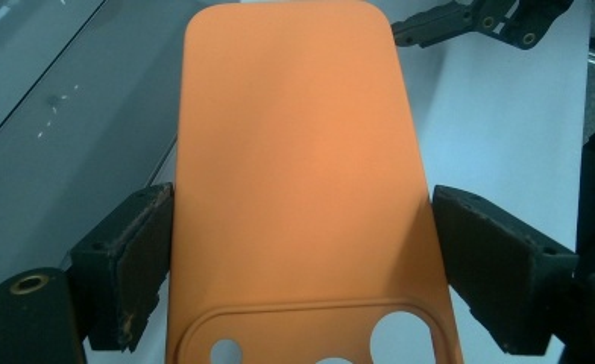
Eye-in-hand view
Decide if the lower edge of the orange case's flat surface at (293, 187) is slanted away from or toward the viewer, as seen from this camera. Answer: toward
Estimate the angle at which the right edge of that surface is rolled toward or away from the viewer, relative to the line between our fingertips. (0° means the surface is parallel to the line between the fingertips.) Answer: away by 1 deg
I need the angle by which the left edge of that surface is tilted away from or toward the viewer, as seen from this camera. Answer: toward by 5 deg
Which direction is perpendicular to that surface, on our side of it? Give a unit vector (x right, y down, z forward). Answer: [0.09, -0.27, -0.96]
